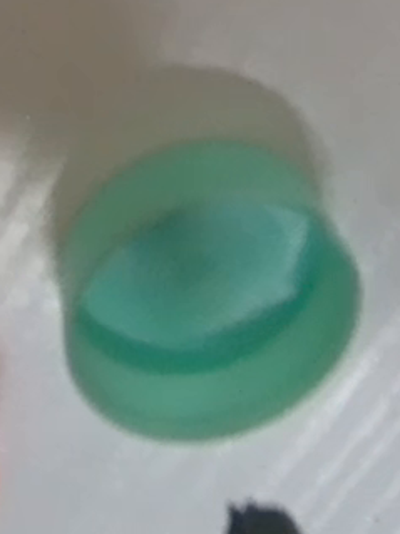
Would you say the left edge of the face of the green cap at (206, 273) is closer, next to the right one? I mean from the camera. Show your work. Normal (right, down, forward): x=0.22, y=0.64, z=-0.74
Result: Yes
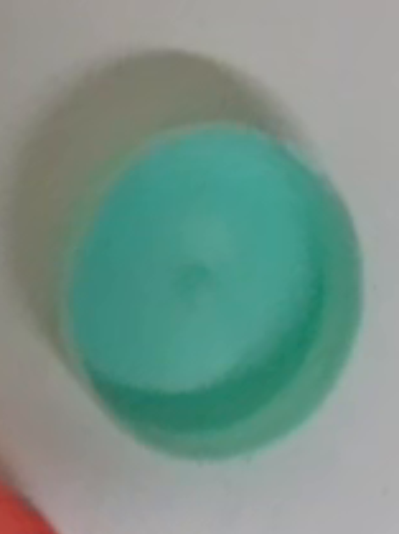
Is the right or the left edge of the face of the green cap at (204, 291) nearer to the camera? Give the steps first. Normal (right, down, forward): x=0.28, y=0.10, z=-0.95
Result: Left
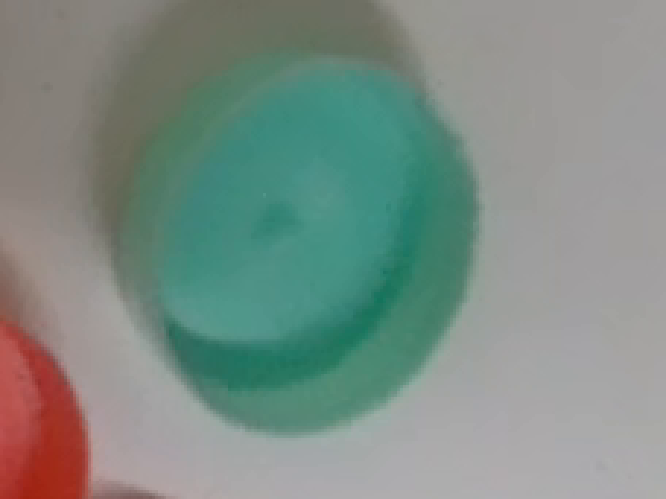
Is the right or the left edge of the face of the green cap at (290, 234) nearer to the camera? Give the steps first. Normal (right, down, forward): x=0.46, y=0.31, z=-0.83
Result: Left
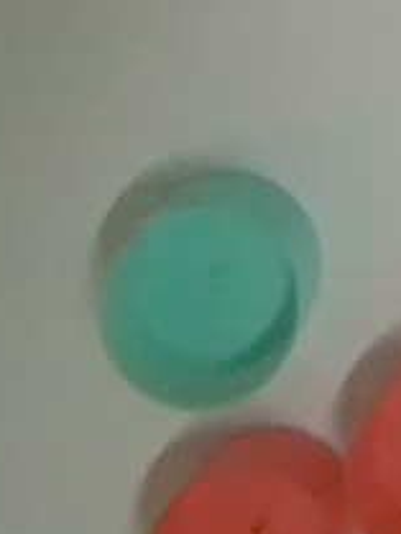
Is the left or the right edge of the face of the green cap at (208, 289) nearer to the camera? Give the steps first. Normal (right, down, forward): x=-0.39, y=0.49, z=-0.78
Result: Right
